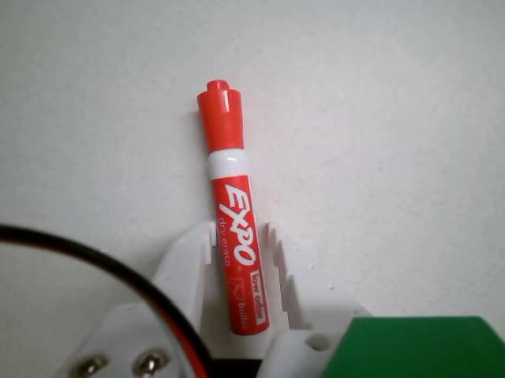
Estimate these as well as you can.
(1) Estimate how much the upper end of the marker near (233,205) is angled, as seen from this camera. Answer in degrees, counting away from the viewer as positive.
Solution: -5
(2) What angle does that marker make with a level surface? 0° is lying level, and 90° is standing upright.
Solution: 0°.
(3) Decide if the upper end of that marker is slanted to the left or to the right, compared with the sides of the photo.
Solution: Left.
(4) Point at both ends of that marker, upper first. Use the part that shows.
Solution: (212,80) and (253,334)
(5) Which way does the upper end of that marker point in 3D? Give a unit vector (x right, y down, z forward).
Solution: [-0.16, -0.99, -0.02]
